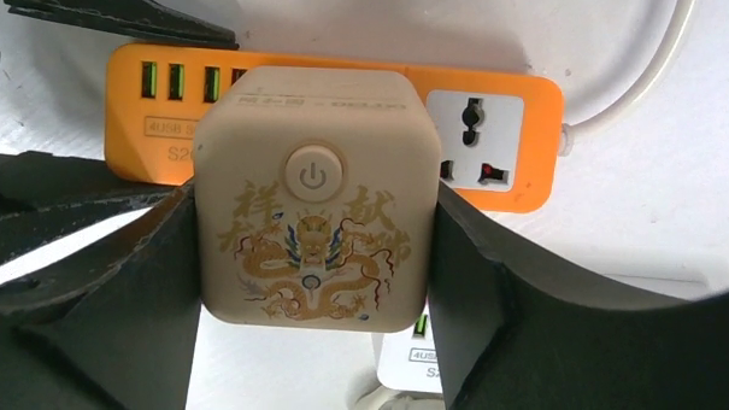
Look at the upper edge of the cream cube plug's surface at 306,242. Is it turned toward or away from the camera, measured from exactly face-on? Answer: toward
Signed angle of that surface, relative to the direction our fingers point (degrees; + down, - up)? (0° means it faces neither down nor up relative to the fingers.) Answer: -38
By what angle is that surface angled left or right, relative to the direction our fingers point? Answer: left by 2°
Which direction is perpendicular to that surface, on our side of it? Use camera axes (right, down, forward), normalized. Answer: x=0.06, y=0.37, z=-0.93
